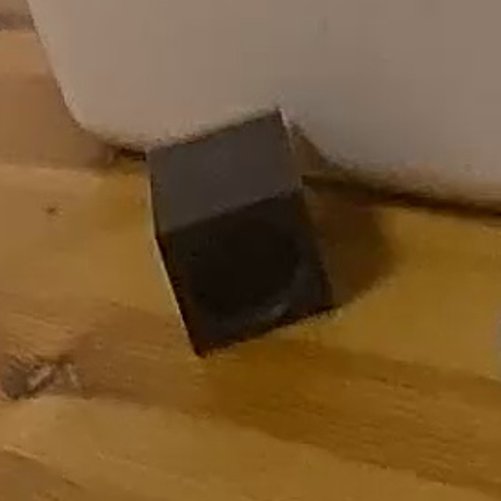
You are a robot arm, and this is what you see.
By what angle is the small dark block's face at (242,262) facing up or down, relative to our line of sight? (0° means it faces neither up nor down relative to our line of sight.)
Down by 33 deg
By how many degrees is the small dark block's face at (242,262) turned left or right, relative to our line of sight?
Right by 7 deg
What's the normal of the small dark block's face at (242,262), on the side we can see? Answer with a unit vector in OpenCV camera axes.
(0.10, 0.53, -0.84)
